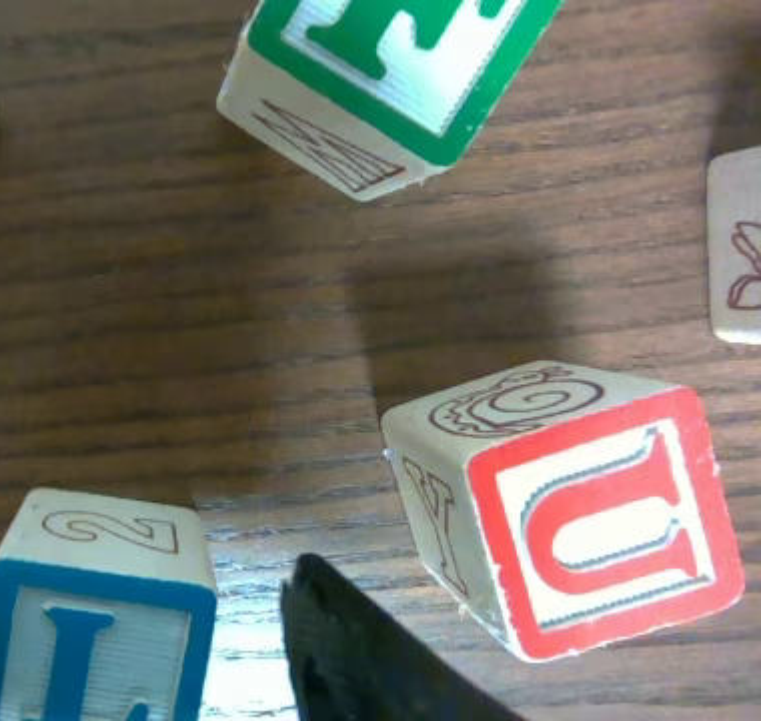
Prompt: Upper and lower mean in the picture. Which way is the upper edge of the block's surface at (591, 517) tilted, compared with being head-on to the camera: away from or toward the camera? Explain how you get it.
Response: Normal (right, down, forward): [0.30, 0.12, -0.95]
Result: toward

